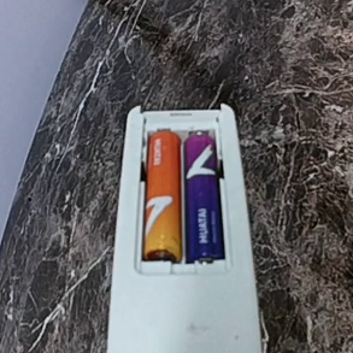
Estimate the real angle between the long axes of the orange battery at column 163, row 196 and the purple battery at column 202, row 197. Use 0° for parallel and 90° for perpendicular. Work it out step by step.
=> Ends: upper column 165, row 131; lower column 162, row 261
Axis, lower to upper (right, down, forward): (0.00, -0.76, 0.65)
Other ends: upper column 199, row 133; lower column 204, row 261
Other axis, lower to upper: (0.00, -0.77, 0.64)
Result: 0°
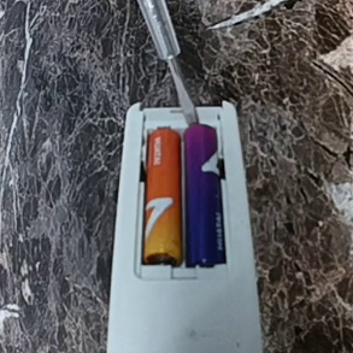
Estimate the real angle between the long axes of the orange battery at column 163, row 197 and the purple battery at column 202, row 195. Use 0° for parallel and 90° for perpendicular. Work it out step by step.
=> Ends: upper column 163, row 129; lower column 163, row 265
Axis, lower to upper (right, down, forward): (-0.02, -0.82, 0.57)
Other ends: upper column 198, row 124; lower column 206, row 266
Other axis, lower to upper: (-0.01, -0.82, 0.57)
Result: 0°
